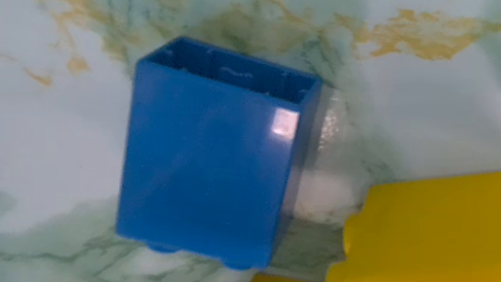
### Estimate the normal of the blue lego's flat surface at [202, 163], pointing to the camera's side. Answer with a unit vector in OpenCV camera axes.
x=-0.34, y=0.45, z=-0.83

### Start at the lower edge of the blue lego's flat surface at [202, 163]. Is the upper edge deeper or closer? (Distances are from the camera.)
Closer

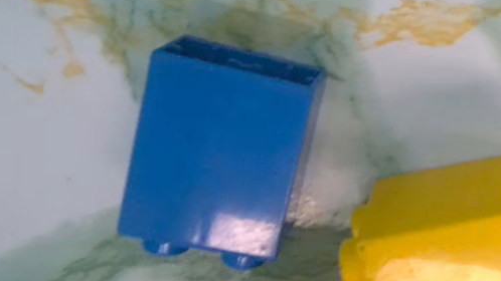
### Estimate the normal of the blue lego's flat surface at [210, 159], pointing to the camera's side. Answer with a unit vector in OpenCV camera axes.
x=-0.26, y=0.31, z=-0.92

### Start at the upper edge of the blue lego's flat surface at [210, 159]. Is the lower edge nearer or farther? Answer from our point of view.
Farther

